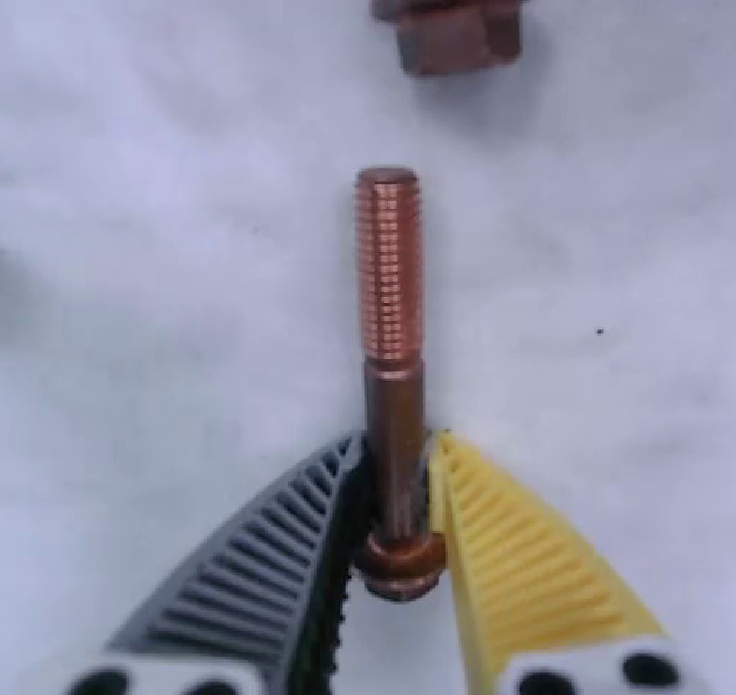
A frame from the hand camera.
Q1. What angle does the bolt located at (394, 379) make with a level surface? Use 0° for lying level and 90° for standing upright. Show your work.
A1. Ends: upper (388, 167); lower (402, 601)
Axis, lower to upper (right, down, forward): x=-0.04, y=-0.94, z=-0.34
Up: x=-0.05, y=0.44, z=-0.90
Result: 6 degrees

